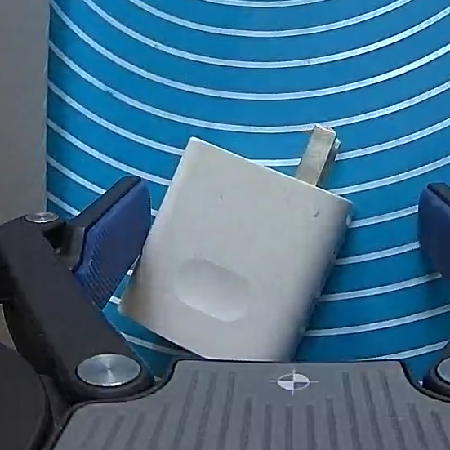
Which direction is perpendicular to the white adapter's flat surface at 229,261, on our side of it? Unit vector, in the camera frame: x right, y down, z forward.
(-0.26, 0.01, -0.97)
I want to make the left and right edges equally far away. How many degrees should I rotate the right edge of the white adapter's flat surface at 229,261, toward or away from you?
turn it away from me by 15 degrees
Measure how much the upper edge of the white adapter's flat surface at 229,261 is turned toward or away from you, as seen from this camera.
toward by 4 degrees
